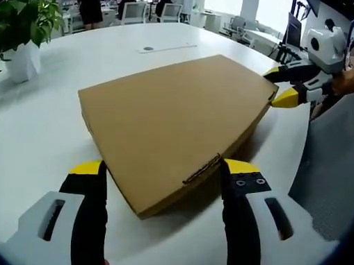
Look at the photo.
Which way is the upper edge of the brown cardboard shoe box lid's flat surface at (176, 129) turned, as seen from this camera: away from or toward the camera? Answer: Away
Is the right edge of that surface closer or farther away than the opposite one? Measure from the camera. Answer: Farther away
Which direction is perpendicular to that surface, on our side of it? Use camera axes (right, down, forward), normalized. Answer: (0.16, -0.60, -0.78)
